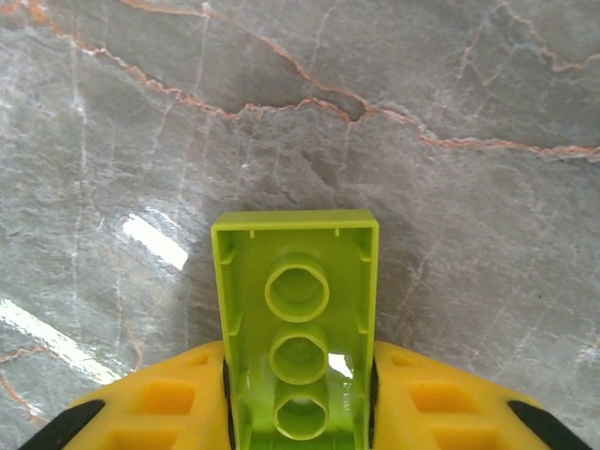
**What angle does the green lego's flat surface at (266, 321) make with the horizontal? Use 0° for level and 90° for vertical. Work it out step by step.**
Normal (right, down, forward): [-0.03, 0.32, -0.95]
Up: [-0.03, 0.30, -0.95]
Result: 1 deg.

